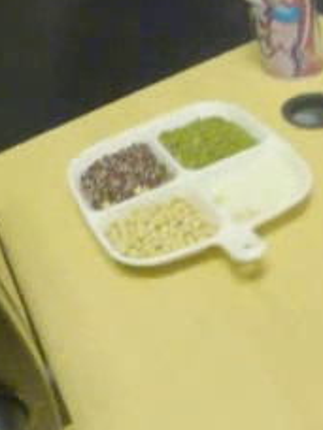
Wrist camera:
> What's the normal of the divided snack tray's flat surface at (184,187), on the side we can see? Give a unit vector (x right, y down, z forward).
[-0.20, -0.73, -0.65]
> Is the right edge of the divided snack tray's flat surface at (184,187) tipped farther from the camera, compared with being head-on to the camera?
nope
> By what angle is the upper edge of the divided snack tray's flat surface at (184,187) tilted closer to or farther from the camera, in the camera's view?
51° farther
